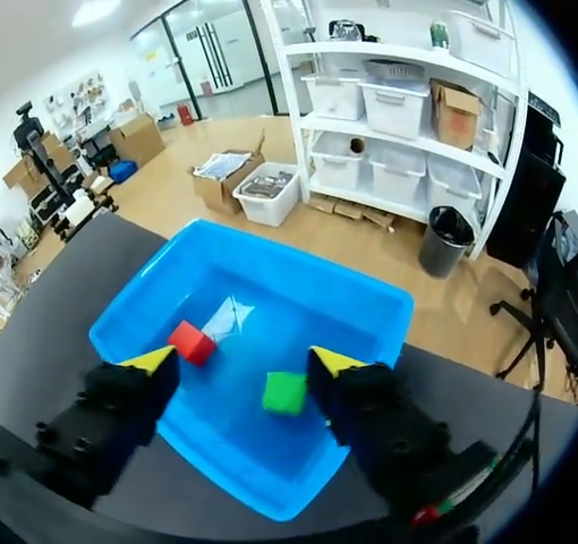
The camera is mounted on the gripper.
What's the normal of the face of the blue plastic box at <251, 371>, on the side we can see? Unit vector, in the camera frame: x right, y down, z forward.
(-0.12, -0.60, -0.79)

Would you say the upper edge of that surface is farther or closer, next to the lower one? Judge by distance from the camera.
farther

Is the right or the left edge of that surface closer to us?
the right edge

